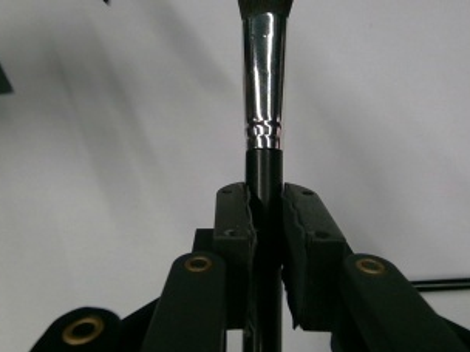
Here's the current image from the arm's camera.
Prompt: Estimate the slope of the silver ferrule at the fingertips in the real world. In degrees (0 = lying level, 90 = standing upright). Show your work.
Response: Ends: lower column 263, row 148; upper column 264, row 13
Axis, upper to lower (right, down, forward): [0.00, 1.00, 0.06]
Up: [-0.13, -0.41, -0.90]
Result: 28°

